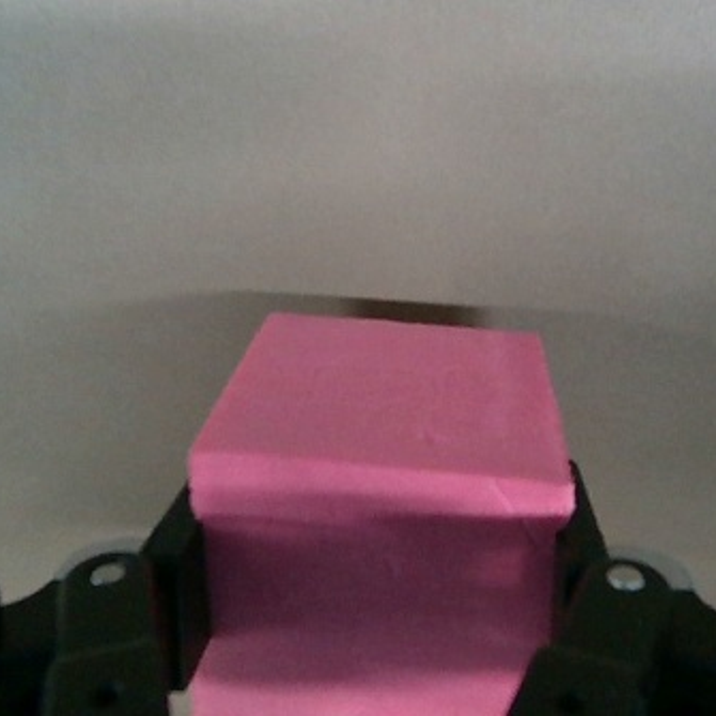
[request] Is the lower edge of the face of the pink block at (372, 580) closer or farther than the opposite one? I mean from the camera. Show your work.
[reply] Normal (right, down, forward): x=-0.13, y=0.46, z=-0.88
Result: Farther.
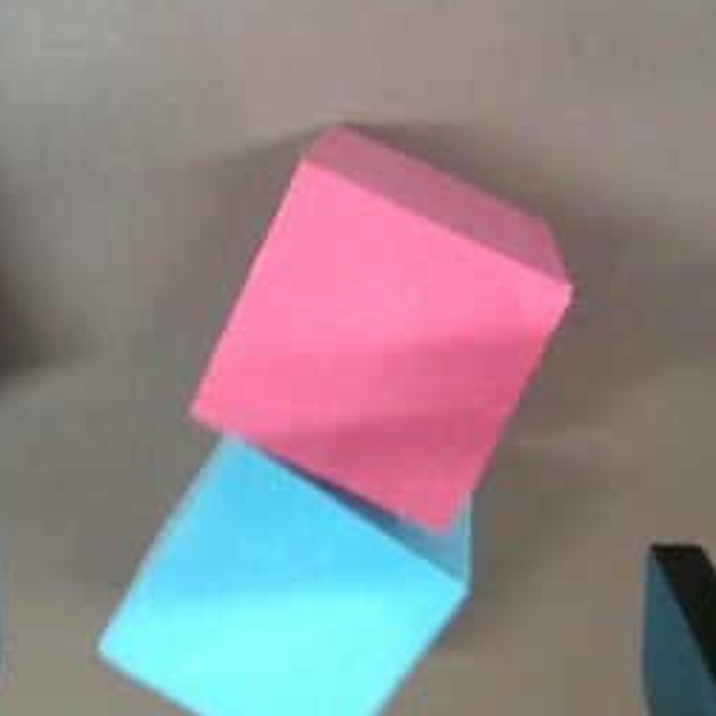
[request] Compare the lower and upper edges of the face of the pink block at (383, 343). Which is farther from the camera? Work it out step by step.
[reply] Normal (right, down, forward): x=-0.09, y=0.32, z=-0.94
Result: The lower edge.
